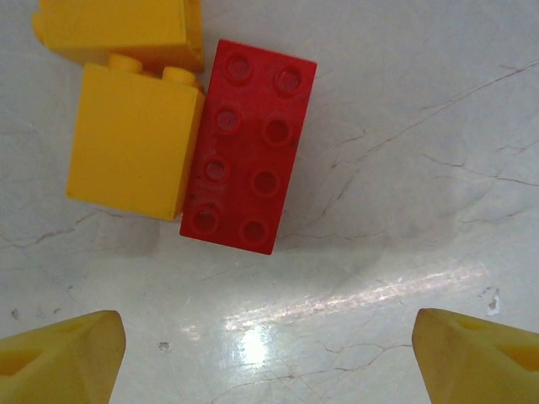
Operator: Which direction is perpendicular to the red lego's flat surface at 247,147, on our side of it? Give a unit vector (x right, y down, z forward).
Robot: [0.05, 0.17, -0.98]
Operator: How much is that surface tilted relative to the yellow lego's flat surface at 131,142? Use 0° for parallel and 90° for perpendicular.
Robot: 1°.
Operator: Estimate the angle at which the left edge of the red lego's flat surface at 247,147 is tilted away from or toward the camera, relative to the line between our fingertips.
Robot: Toward by 2°.
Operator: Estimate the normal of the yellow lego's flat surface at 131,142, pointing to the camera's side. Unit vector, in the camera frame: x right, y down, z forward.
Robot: [0.03, 0.16, -0.99]
